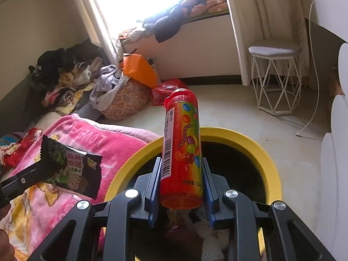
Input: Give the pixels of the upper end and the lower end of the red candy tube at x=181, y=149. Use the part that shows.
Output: x=181, y=88 and x=182, y=209
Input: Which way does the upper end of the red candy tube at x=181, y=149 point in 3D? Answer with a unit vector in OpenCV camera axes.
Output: (0.02, -0.78, 0.62)
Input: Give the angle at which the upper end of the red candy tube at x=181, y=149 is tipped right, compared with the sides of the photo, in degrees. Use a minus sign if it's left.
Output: -1
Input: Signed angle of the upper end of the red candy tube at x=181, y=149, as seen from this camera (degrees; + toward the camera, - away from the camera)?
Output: -37
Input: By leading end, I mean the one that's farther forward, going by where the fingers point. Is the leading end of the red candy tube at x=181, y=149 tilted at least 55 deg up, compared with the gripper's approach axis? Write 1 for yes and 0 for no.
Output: 0
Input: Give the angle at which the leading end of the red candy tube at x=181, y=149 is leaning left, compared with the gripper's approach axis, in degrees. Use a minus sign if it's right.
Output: 1
